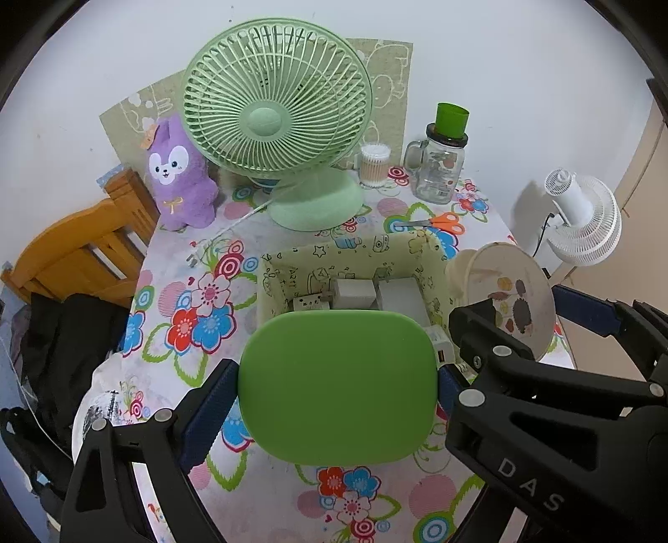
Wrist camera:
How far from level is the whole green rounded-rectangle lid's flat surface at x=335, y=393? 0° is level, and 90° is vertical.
18°
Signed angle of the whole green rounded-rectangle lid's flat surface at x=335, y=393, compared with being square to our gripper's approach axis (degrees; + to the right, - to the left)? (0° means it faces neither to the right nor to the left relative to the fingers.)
-1
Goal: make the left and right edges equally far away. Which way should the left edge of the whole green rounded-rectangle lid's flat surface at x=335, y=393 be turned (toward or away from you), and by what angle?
0°
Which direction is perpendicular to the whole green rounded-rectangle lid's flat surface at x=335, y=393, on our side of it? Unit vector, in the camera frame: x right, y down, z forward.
(-0.01, -0.30, -0.95)
